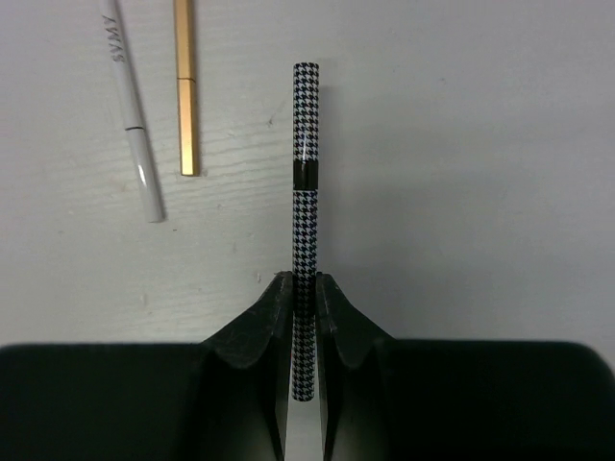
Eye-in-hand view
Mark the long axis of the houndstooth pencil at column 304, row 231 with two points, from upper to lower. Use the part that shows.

column 306, row 62 and column 303, row 400

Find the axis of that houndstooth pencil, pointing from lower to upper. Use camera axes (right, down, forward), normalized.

[0.01, -1.00, -0.10]

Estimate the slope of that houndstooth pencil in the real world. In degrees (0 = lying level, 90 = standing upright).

0°

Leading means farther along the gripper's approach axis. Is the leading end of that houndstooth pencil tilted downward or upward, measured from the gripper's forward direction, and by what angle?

46° up

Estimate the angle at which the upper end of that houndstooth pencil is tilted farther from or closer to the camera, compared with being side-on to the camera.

7° closer

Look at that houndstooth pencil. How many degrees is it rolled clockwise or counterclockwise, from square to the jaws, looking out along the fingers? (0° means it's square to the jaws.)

1° CW

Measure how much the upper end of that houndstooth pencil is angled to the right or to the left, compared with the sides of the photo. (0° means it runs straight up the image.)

1° right

